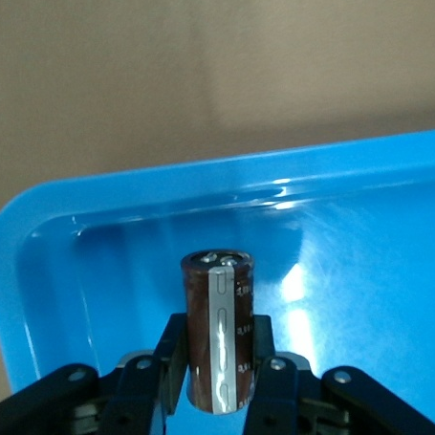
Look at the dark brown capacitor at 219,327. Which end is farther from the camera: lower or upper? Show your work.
Ends: upper 217,250; lower 222,413
Axis, lower to upper (right, down, forward): [-0.03, -0.98, -0.18]
Result: the lower end
